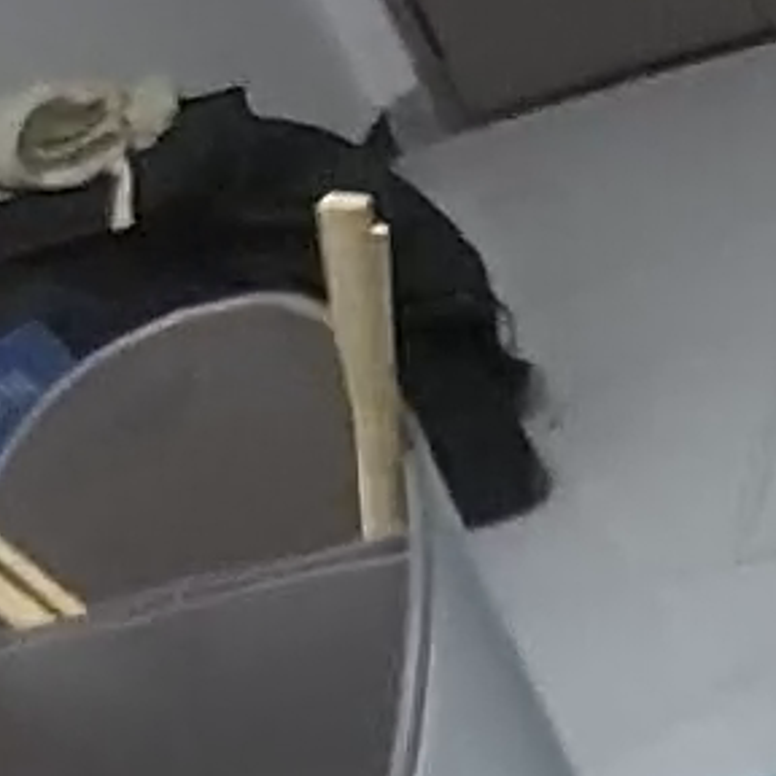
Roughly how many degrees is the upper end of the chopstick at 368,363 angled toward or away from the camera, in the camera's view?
27° toward the camera.
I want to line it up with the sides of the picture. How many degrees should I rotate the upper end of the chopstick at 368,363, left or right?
Turn it 7° right.
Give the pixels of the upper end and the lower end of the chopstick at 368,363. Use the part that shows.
346,190 and 391,536
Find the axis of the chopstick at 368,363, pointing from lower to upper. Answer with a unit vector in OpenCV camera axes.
[-0.11, -0.88, -0.46]
